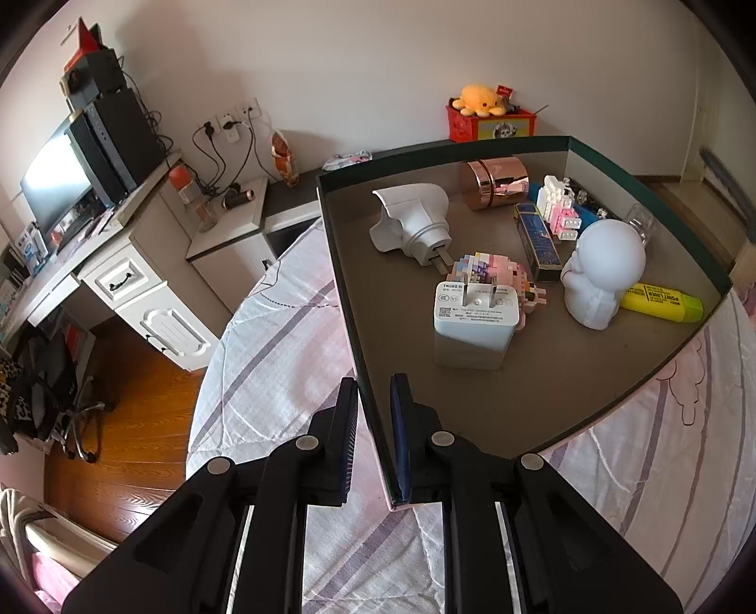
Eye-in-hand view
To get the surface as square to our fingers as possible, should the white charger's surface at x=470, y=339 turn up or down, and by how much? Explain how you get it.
Normal (right, down, forward): x=-0.18, y=0.79, z=-0.59
Fingers: x=-0.03, y=-0.25, z=0.97
Result: turn it 39° up
